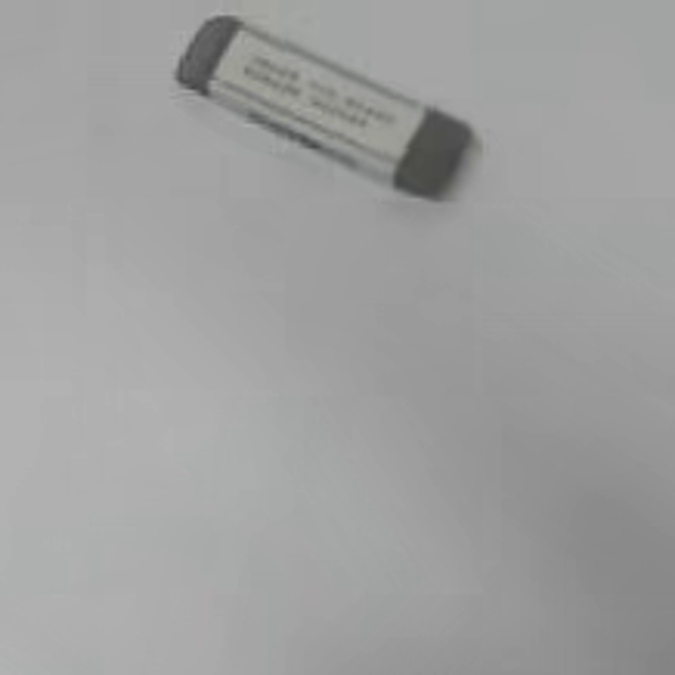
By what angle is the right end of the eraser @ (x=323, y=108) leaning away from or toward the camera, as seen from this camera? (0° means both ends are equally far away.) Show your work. Ends: right (x=459, y=167); left (x=187, y=48)
Axis, left to right (right, down, forward): x=0.89, y=0.43, z=-0.19
Result: toward by 15 deg
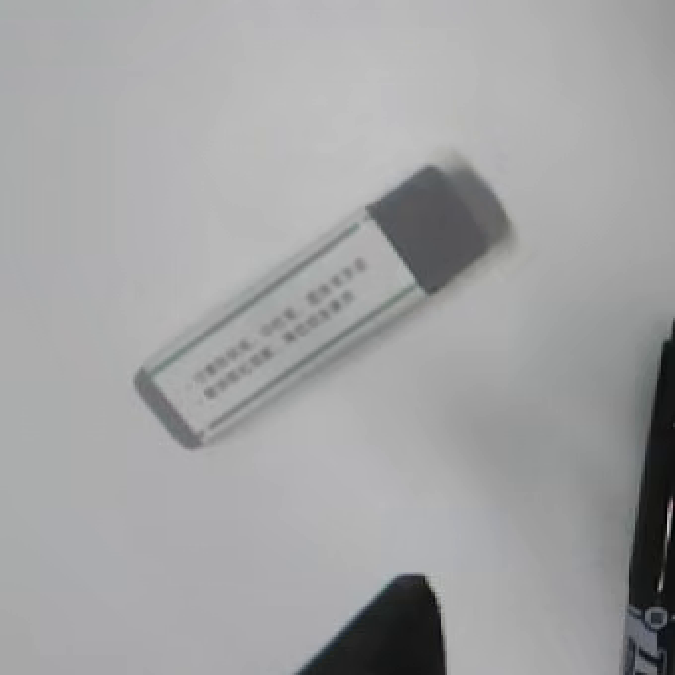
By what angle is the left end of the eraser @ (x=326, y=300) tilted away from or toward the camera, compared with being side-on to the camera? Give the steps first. Ends: left (x=154, y=414); right (x=485, y=194)
Axis, right to left (right, down, forward): x=-0.77, y=0.54, z=0.33
Result: away by 19 deg
